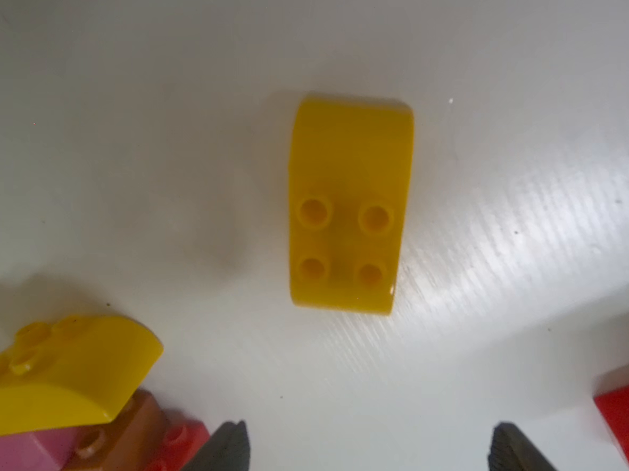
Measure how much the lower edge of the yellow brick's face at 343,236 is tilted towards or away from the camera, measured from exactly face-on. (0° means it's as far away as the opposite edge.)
away from the camera by 20°
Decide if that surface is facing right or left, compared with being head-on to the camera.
left
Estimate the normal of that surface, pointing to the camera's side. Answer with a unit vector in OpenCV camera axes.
(-0.22, 0.33, -0.92)
